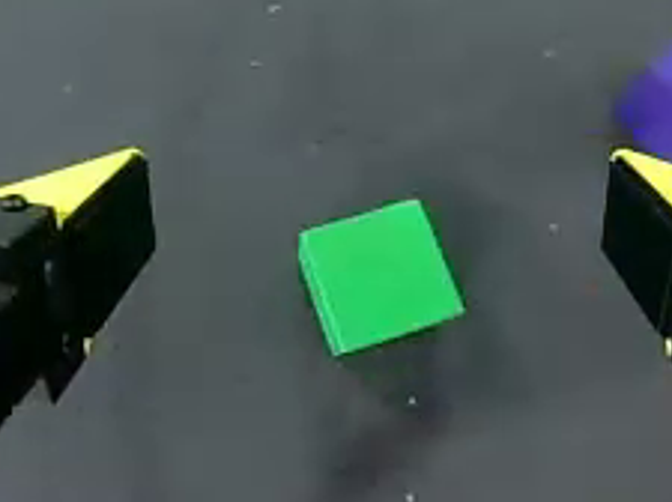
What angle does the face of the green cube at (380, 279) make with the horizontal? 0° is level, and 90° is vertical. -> 1 degree
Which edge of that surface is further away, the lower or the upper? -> upper
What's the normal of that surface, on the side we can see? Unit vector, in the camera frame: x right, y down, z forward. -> (0.06, -0.20, -0.98)
